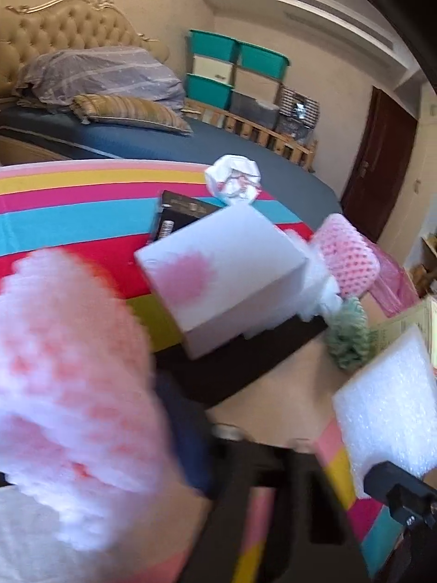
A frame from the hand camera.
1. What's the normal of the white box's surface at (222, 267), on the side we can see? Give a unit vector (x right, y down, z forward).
(-0.06, -0.52, -0.85)
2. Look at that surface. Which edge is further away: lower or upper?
Upper.
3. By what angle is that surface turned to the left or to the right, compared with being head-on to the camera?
Left by 4°.
